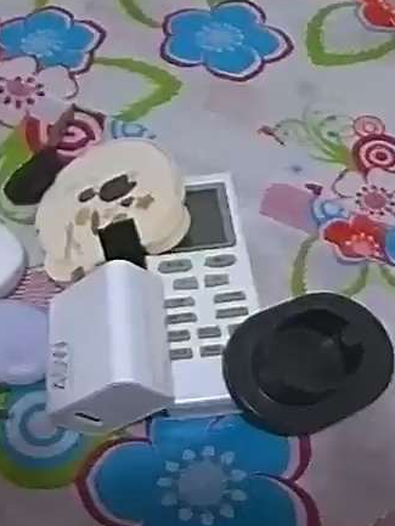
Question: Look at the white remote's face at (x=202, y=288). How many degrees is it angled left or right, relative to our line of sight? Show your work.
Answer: Normal (right, down, forward): x=-0.04, y=-0.61, z=-0.79
Result: left by 2 degrees

